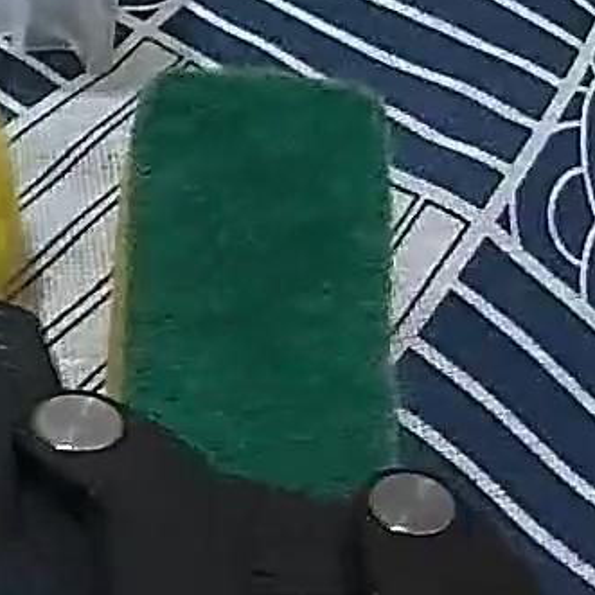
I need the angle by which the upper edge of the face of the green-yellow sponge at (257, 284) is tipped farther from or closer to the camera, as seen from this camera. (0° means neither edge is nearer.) Farther by 30 degrees.
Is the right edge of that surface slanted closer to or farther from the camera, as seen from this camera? Farther.
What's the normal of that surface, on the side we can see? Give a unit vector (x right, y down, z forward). [0.20, -0.49, -0.85]
